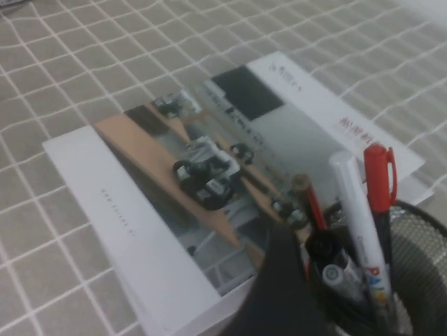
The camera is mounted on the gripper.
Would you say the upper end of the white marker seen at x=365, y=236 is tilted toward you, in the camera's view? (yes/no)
Yes.
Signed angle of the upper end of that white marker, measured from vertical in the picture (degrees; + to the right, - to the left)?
-16
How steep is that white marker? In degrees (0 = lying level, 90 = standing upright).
45 deg.
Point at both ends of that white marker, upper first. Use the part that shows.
x=341, y=151 and x=391, y=331
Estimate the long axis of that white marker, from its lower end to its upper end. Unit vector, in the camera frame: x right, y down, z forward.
[-0.29, -0.95, -0.11]
